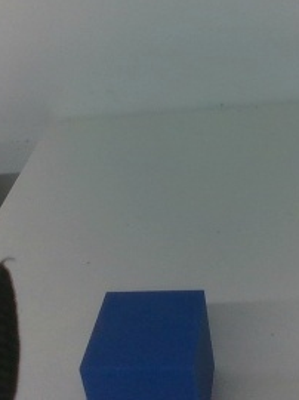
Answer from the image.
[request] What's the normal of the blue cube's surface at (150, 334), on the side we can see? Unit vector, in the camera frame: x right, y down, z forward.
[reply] [-0.16, -0.81, -0.56]
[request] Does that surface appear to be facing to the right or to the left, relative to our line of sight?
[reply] Left.
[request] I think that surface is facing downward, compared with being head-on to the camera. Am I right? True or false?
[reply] False.
